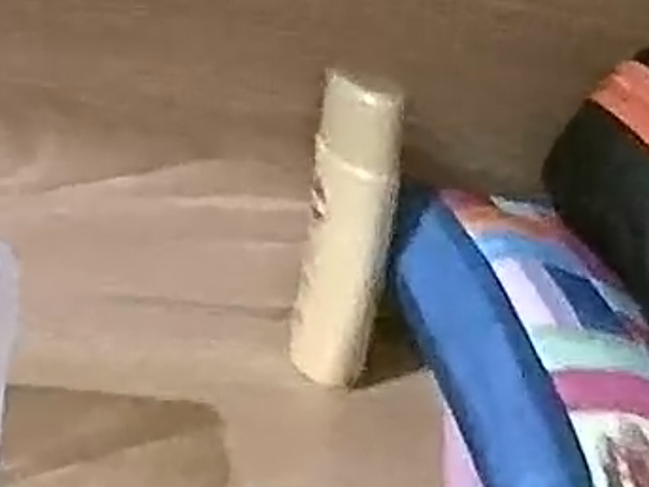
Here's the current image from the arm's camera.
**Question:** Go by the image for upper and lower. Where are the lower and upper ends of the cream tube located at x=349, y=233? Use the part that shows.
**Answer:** x=323, y=387 and x=367, y=77

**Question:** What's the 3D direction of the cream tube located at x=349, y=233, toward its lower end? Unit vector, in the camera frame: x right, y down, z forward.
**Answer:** [-0.16, 0.90, 0.40]

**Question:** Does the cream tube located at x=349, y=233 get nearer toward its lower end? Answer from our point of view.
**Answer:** No

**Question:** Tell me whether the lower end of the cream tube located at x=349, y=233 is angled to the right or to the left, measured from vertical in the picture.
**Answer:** Left

